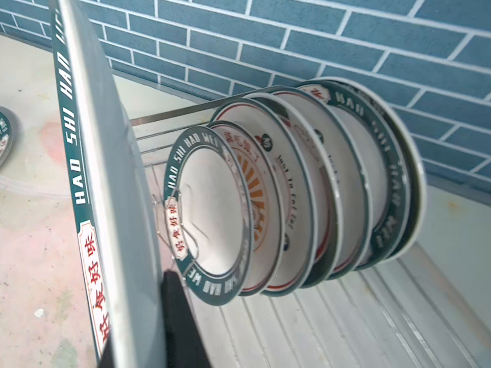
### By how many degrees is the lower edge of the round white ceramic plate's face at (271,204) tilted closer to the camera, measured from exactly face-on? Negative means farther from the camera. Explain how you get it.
Normal (right, down, forward): x=-0.64, y=0.01, z=-0.77
Result: -4

